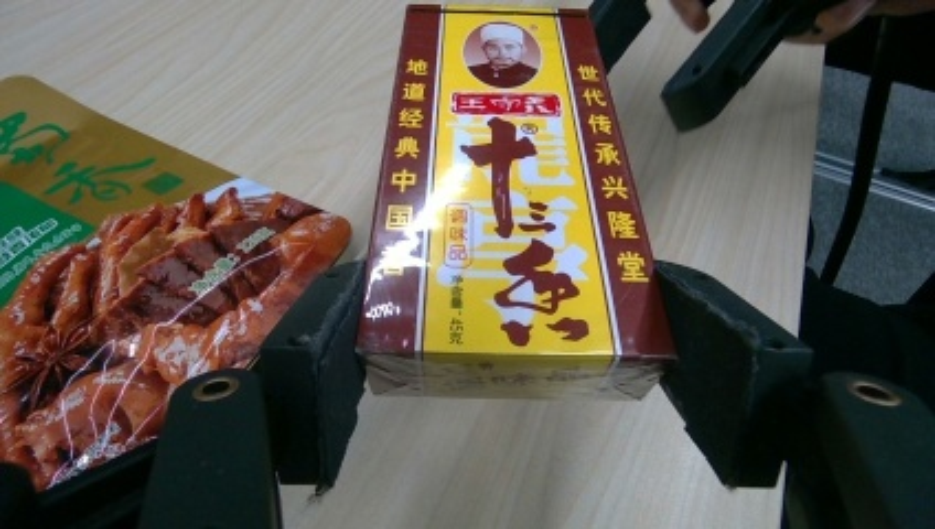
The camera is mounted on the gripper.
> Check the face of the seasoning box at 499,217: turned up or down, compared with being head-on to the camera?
up
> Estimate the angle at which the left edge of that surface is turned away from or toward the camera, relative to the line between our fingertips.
2 degrees toward
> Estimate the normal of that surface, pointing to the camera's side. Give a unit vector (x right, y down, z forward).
(0.04, -0.56, -0.83)
